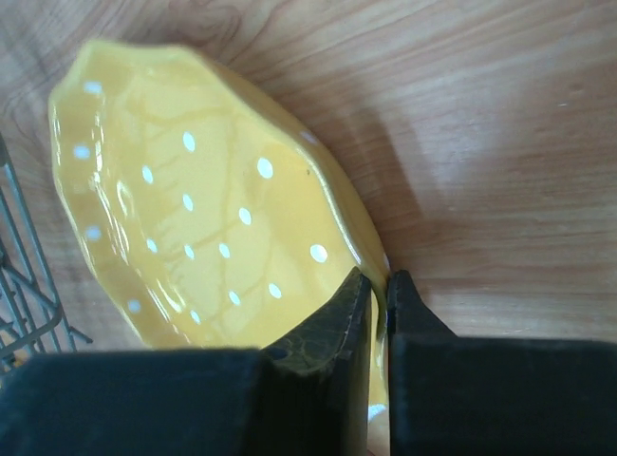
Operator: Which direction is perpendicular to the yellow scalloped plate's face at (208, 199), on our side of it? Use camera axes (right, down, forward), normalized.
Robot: (-0.61, 0.41, -0.68)
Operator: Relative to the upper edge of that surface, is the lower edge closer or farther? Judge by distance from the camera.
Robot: Farther
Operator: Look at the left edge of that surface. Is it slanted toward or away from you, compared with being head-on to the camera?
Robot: Away
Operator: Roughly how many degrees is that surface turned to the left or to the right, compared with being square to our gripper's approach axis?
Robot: Left by 28°
